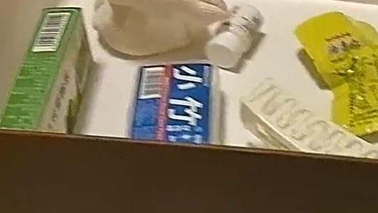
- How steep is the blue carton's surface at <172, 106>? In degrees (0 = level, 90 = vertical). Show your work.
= Normal (right, down, forward): x=-0.11, y=-0.64, z=-0.76
Up: x=-0.09, y=-0.64, z=-0.77
Result: 1°.
